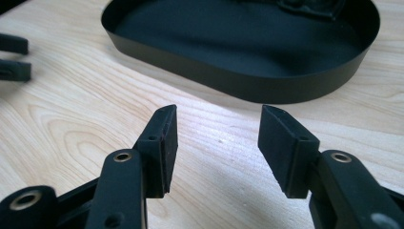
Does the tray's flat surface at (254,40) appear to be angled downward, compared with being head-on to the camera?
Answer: no
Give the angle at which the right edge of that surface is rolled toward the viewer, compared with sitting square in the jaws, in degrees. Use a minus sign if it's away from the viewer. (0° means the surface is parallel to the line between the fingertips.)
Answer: 11
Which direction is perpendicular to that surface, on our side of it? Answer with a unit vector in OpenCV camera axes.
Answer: [-0.18, -0.58, -0.79]
